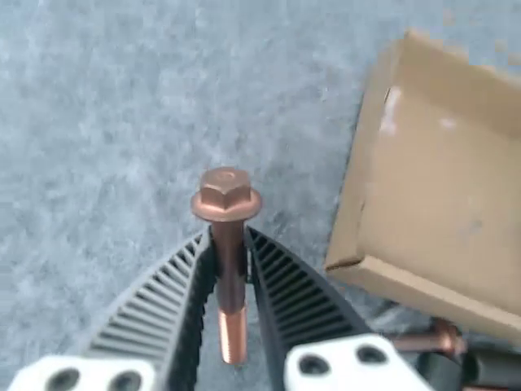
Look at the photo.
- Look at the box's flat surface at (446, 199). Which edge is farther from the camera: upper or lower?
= upper
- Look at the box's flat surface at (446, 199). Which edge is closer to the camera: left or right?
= left
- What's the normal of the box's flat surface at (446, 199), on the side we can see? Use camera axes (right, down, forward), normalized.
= [0.24, -0.40, -0.88]
